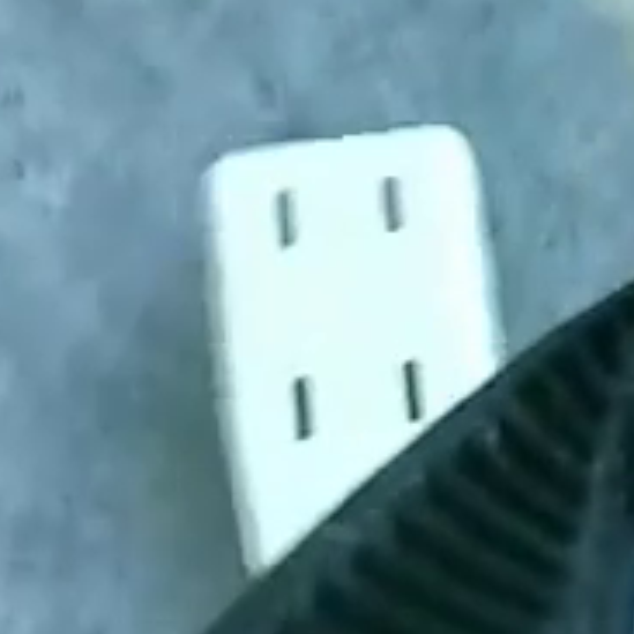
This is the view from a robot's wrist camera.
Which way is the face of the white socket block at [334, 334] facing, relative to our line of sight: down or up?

Up.

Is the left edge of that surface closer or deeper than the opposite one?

Deeper.

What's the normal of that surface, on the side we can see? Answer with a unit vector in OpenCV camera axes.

(-0.18, -0.19, -0.97)

